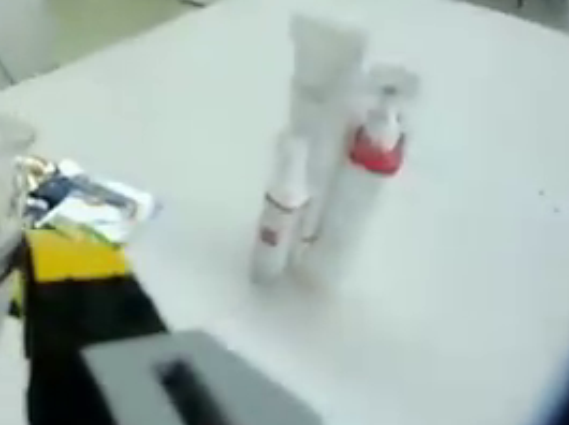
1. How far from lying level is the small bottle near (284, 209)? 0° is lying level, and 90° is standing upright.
85°.
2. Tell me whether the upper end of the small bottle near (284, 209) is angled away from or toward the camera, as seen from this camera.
Toward the camera.
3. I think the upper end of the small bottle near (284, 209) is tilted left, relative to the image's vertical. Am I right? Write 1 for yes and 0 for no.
0
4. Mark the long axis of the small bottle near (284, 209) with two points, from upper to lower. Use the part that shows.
(299, 134) and (262, 283)
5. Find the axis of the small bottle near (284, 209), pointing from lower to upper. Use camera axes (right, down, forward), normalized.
[0.17, -0.80, -0.58]
